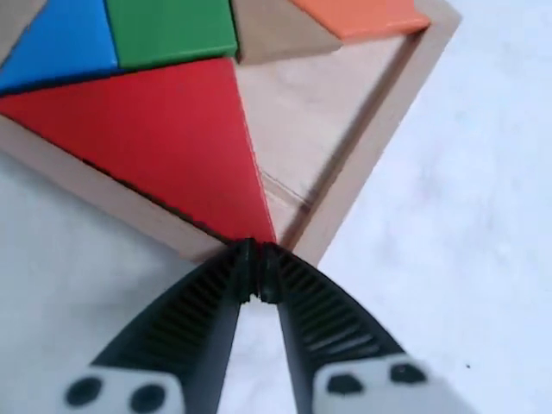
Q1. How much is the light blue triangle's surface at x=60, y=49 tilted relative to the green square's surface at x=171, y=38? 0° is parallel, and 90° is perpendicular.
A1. 1 degree

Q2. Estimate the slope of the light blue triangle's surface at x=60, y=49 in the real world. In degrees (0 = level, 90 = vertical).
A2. 2 degrees

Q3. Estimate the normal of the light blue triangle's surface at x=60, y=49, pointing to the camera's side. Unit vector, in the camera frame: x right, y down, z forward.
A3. (0.22, -0.04, -0.97)

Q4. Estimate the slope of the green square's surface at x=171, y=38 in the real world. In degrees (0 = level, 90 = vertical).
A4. 1 degree

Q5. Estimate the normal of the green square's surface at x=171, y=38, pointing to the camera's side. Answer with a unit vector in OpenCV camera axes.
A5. (0.21, -0.05, -0.98)

